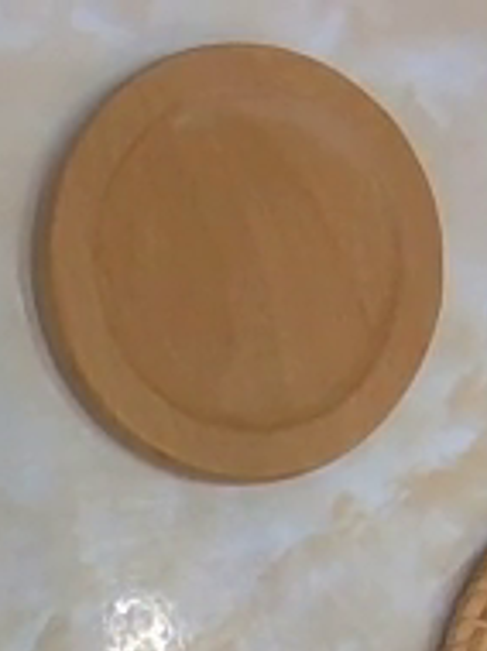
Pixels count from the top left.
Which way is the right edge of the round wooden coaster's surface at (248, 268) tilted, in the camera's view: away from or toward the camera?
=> Away from the camera
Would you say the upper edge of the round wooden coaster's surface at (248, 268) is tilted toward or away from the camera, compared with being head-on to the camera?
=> Away from the camera
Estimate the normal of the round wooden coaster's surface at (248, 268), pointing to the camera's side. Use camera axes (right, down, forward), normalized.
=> [0.46, -0.26, -0.85]
